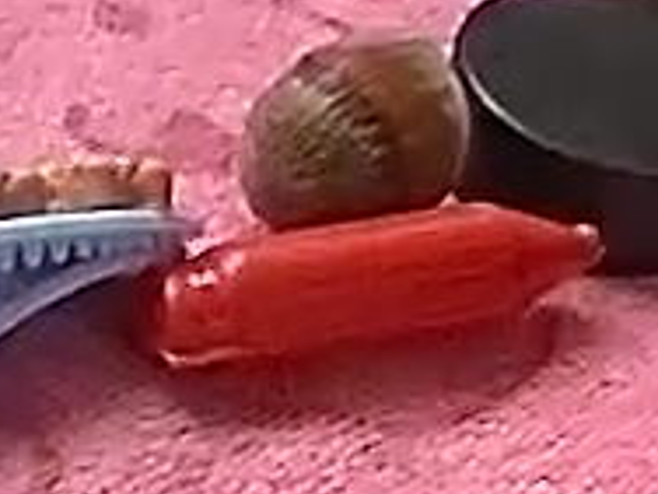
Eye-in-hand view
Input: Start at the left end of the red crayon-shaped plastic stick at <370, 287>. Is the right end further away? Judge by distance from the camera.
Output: yes
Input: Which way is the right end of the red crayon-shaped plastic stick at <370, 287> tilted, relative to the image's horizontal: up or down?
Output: up
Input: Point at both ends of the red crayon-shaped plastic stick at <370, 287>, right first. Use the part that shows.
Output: <597, 249> and <141, 323>
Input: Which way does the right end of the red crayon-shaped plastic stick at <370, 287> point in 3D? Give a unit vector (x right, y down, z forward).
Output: [0.88, -0.12, 0.47]
